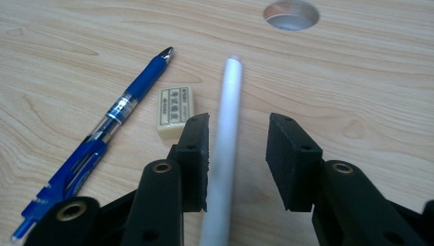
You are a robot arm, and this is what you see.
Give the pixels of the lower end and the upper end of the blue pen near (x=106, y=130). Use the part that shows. (x=17, y=242) and (x=171, y=47)
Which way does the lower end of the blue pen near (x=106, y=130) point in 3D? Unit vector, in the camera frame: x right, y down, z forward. x=-0.41, y=0.79, z=-0.46
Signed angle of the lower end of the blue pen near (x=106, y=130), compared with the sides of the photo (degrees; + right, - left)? -38
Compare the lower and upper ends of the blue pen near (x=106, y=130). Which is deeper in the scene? upper
